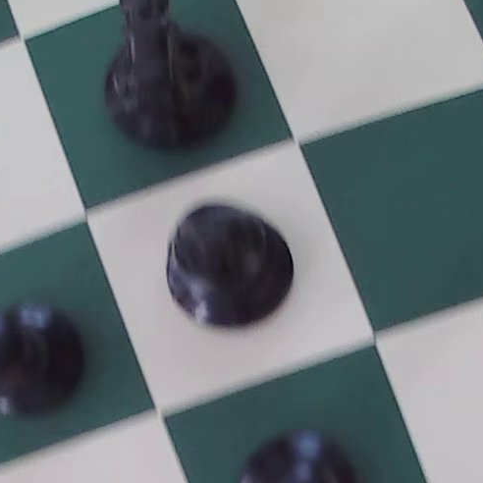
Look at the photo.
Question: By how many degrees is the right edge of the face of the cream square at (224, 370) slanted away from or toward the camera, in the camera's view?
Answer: 4° toward

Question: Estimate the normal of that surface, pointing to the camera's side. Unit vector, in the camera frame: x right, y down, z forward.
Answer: x=-0.05, y=-0.15, z=-0.99

